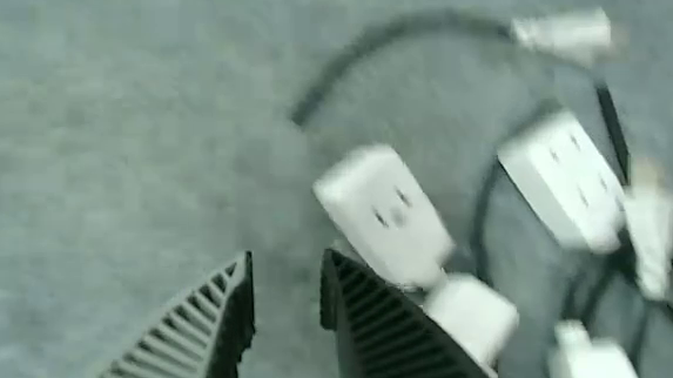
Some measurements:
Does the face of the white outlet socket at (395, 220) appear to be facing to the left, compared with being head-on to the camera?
no
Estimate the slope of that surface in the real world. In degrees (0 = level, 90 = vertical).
17 degrees
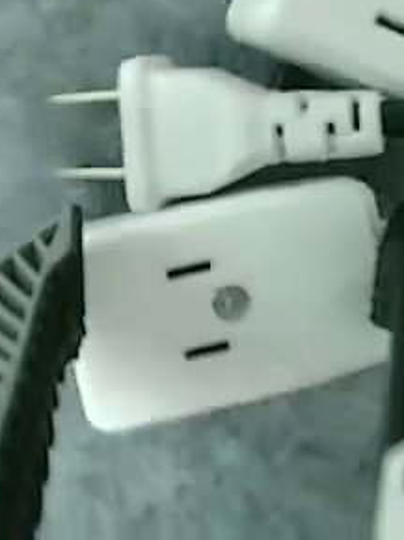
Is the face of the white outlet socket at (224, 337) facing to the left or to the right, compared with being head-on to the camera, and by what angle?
right by 3 degrees
